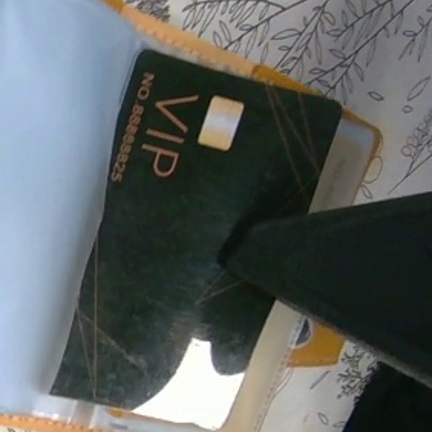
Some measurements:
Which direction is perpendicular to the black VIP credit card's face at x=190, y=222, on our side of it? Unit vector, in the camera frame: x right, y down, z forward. x=0.65, y=0.10, z=-0.75
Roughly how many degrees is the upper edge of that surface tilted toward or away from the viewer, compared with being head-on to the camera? 8 deg toward
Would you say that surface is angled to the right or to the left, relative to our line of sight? right
